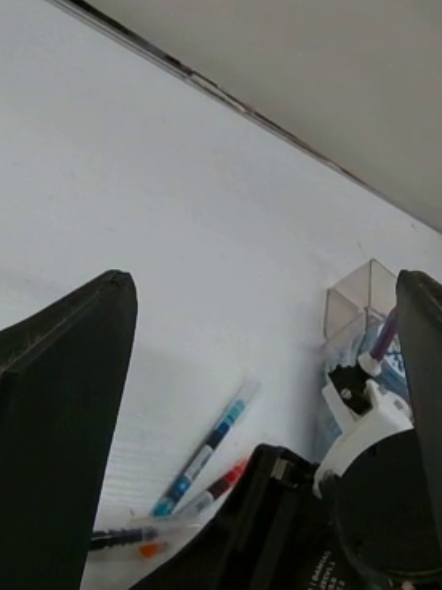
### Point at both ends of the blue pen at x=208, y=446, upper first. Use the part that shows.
x=257, y=380 and x=156, y=518

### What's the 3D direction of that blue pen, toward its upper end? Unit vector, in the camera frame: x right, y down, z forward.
[0.44, -0.41, 0.80]

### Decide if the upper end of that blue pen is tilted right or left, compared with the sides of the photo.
right

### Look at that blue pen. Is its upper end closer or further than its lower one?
further

